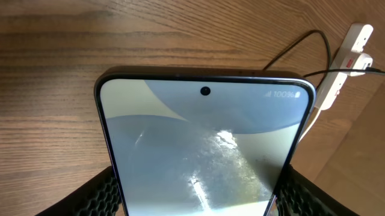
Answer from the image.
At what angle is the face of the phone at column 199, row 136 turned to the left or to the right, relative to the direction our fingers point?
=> 1 degree to the right
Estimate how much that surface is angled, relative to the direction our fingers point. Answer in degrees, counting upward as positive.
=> -5
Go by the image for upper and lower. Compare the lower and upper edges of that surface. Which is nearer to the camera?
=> the upper edge
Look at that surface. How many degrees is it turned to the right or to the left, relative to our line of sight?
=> 2 degrees to the right
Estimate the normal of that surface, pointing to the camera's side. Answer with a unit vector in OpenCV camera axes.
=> (0.00, 0.51, -0.86)
